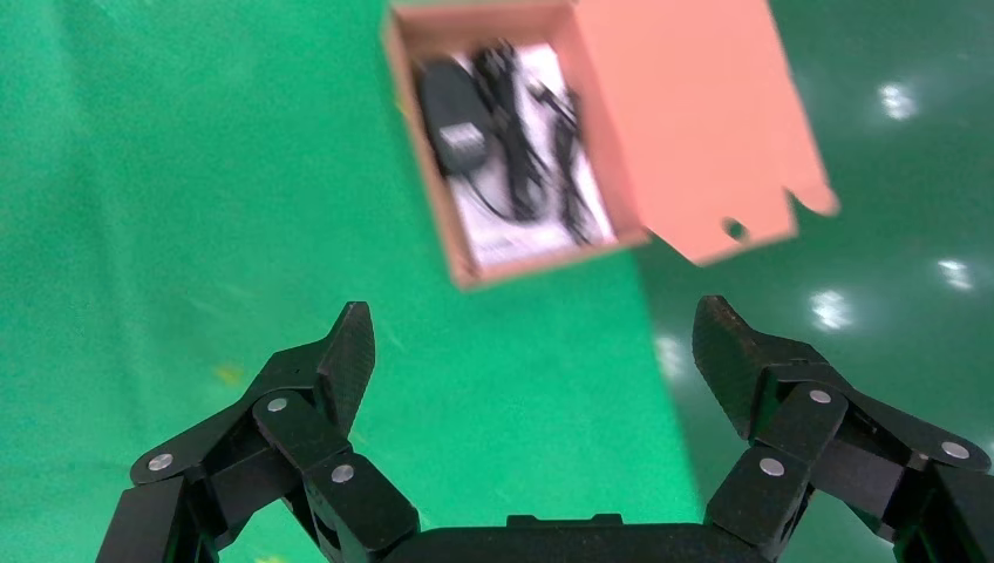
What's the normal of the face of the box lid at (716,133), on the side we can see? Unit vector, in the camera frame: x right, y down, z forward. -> x=0.23, y=-0.12, z=-0.97
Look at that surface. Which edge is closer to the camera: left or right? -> The left edge.
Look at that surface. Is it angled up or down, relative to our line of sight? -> Up.
